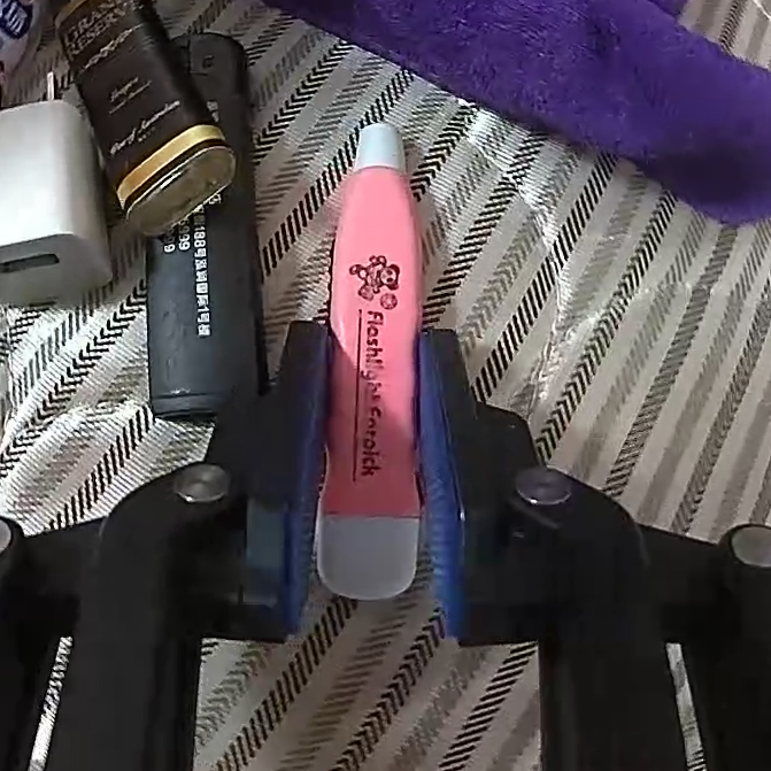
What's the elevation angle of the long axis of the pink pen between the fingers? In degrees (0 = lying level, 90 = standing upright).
4°
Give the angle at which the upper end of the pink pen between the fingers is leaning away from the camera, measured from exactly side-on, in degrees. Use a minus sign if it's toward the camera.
17
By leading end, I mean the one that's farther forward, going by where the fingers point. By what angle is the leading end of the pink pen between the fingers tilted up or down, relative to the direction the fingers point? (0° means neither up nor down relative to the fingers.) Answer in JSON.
{"direction": "up", "degrees": 44}
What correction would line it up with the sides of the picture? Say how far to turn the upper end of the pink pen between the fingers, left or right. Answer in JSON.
{"turn": "left", "degrees": 1}
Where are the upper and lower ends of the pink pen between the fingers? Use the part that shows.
column 377, row 123 and column 371, row 600
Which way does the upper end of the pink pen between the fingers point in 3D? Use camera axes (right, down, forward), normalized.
(0.01, -0.97, 0.23)
